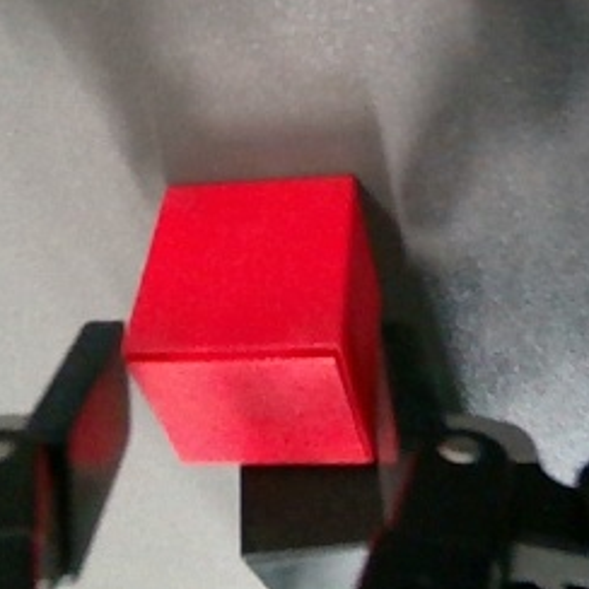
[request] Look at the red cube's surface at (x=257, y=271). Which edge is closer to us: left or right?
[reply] right
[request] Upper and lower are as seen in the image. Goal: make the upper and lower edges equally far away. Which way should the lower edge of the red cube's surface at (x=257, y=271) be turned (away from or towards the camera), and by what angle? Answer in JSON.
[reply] {"turn": "away", "degrees": 36}
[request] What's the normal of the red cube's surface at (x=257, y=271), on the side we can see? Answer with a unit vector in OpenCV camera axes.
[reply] [-0.17, -0.55, -0.82]
